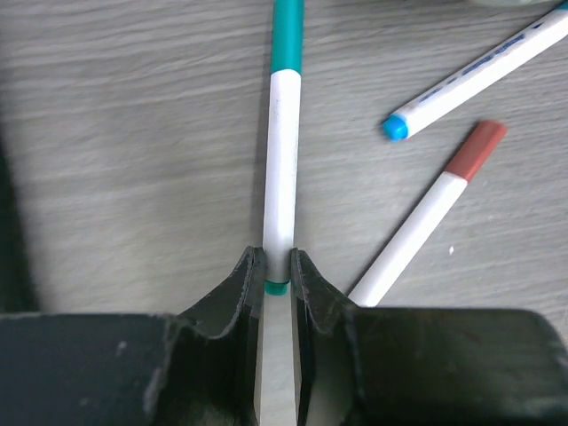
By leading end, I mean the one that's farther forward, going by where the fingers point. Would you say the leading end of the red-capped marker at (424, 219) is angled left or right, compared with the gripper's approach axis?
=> right
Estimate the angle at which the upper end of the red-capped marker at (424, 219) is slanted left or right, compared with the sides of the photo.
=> right by 37°
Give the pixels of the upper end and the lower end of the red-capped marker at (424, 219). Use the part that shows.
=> (497, 121) and (358, 305)
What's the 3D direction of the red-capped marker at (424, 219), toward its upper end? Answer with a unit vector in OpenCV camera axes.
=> [0.58, -0.81, -0.09]
